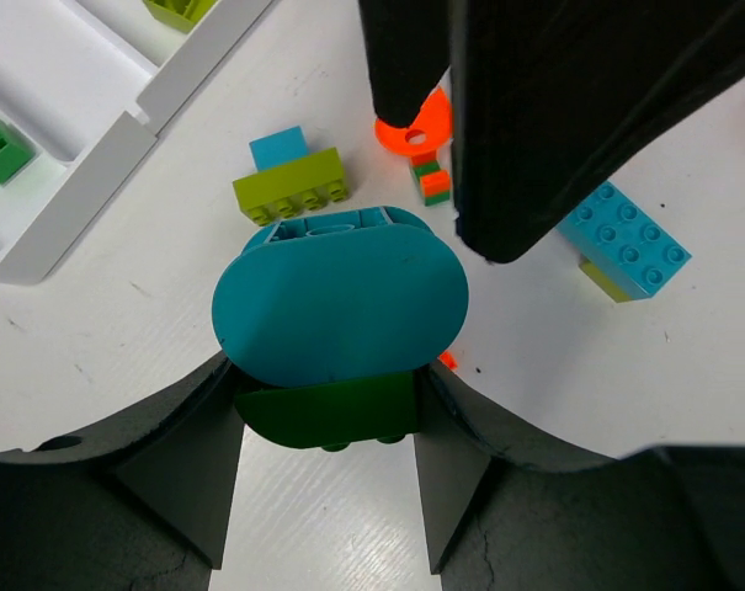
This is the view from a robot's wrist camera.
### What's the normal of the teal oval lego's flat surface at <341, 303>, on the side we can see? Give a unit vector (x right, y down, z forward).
(0.09, 0.30, -0.95)

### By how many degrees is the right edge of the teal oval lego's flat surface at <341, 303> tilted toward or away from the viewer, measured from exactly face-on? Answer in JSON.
{"direction": "away", "degrees": 2}

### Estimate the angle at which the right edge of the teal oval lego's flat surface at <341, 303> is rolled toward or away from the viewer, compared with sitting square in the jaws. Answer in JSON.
{"direction": "away", "degrees": 3}

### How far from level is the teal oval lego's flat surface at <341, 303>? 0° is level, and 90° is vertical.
23 degrees

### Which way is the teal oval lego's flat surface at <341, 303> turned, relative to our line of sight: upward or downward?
down

